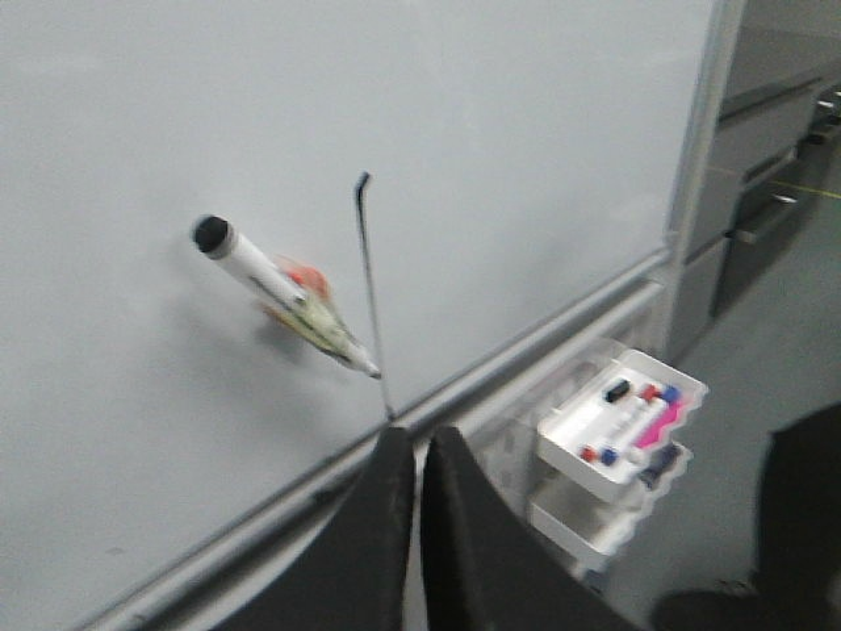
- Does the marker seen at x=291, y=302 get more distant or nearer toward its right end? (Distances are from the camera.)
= more distant
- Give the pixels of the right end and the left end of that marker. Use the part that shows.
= x=380, y=378 and x=198, y=222
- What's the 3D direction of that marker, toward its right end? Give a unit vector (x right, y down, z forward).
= x=0.41, y=0.47, z=0.79
